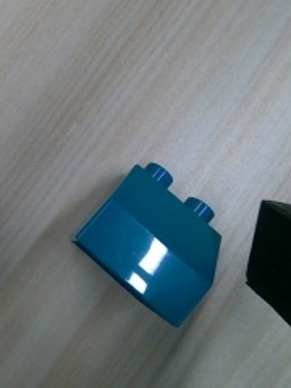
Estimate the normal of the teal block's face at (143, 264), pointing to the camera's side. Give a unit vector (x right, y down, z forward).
x=0.25, y=-0.13, z=-0.96
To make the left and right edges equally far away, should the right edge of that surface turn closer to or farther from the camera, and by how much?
turn it closer to the camera by 14°
